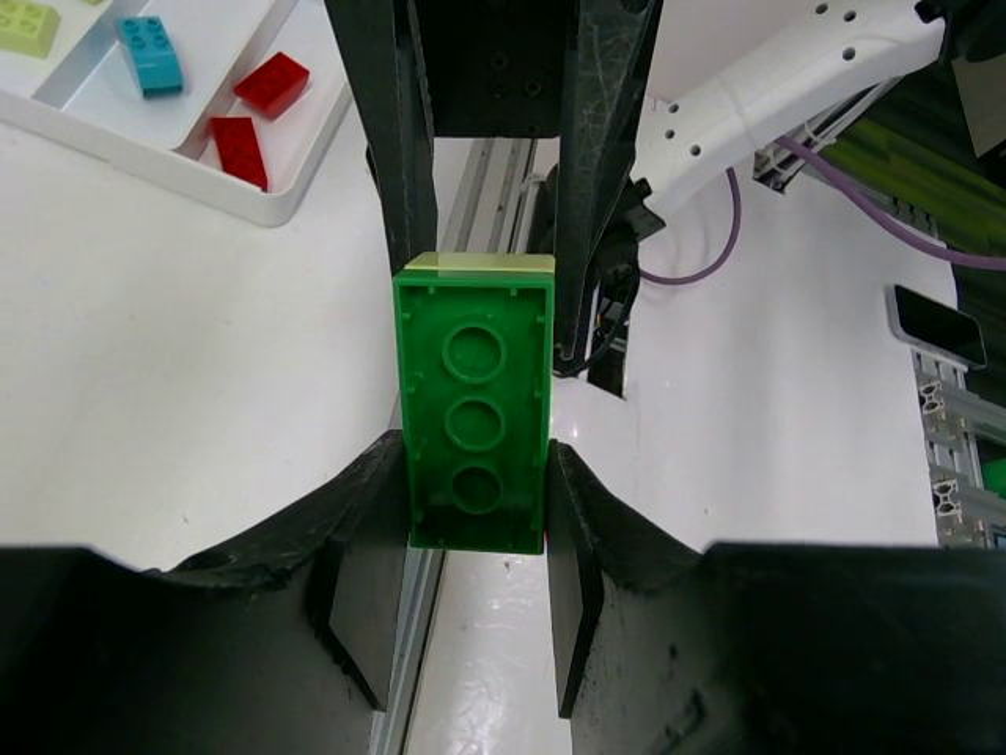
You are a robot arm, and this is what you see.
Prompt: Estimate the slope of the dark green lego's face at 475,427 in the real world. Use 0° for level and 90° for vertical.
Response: 48 degrees

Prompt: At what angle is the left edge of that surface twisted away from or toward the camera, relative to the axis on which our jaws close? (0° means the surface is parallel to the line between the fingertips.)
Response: 3 degrees away

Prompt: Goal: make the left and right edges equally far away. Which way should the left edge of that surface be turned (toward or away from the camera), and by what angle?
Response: Turn it 6 degrees toward the camera

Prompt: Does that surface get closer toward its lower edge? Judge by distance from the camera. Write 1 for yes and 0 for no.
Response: 0

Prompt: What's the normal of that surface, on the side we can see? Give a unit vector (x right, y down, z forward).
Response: x=-0.06, y=0.32, z=-0.94

